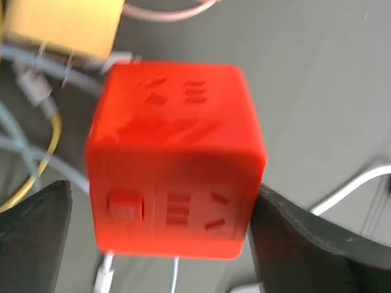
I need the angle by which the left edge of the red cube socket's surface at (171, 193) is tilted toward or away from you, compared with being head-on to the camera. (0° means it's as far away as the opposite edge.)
toward me by 2°
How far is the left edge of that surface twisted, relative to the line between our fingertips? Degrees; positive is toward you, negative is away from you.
0
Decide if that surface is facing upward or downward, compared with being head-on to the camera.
downward
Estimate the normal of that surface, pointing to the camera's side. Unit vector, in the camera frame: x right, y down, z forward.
[0.09, 0.60, -0.80]
